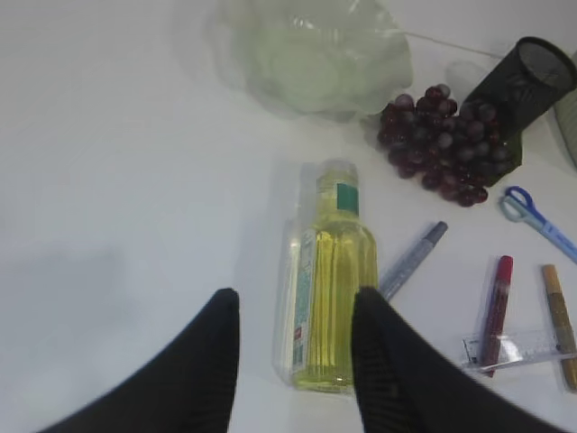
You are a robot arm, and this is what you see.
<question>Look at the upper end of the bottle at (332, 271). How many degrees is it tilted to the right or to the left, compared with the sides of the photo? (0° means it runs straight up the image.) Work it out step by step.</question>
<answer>Ends: upper (344, 161); lower (318, 391)
Result: Right by 7 degrees</answer>
